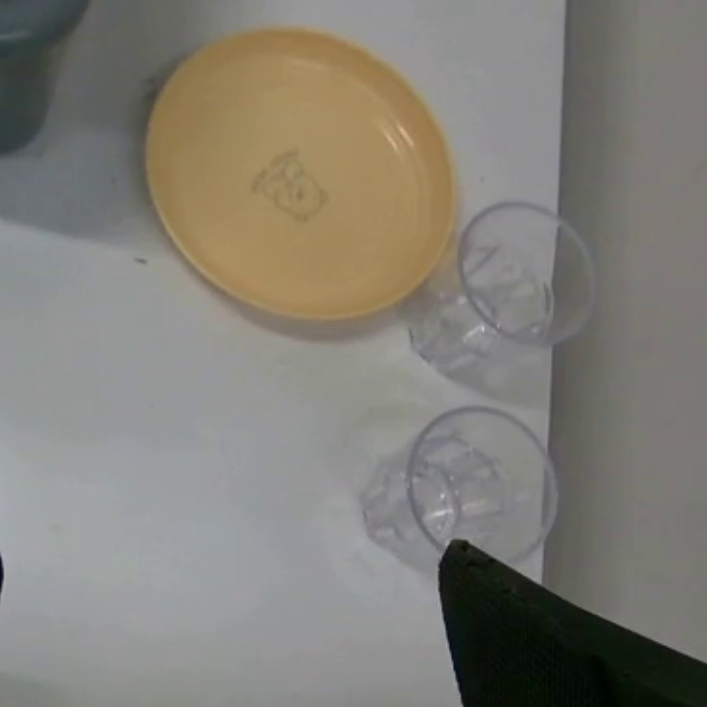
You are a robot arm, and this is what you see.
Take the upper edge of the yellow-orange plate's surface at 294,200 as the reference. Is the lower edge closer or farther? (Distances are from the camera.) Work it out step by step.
Normal (right, down, forward): x=0.34, y=-0.28, z=-0.90
Result: closer
